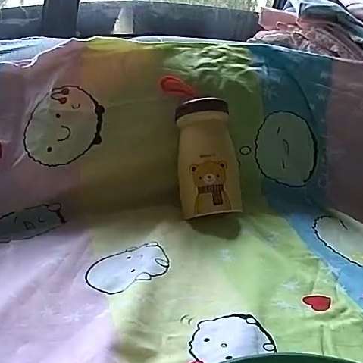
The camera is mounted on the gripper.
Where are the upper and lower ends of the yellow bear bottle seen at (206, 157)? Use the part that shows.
(201, 96) and (211, 218)

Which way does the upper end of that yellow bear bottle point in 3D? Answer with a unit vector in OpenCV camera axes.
[-0.10, -0.96, 0.27]

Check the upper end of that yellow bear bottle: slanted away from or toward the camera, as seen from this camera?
Away.

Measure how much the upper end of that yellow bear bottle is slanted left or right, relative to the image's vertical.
Left by 5 degrees.

